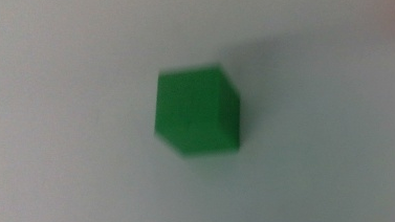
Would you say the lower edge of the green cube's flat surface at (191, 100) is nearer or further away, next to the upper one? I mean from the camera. nearer
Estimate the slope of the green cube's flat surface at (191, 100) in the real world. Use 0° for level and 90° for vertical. 5°
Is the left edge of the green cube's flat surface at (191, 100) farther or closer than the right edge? farther
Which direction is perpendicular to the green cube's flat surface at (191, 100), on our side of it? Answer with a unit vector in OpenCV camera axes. [-0.35, -0.33, -0.88]
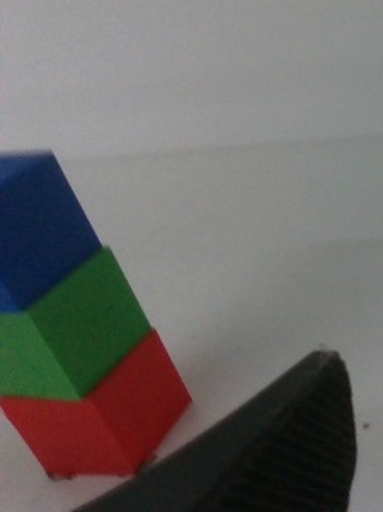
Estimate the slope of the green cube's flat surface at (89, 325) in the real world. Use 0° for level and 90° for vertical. 86°
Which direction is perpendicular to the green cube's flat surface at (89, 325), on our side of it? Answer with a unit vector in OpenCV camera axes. [0.74, 0.02, -0.67]
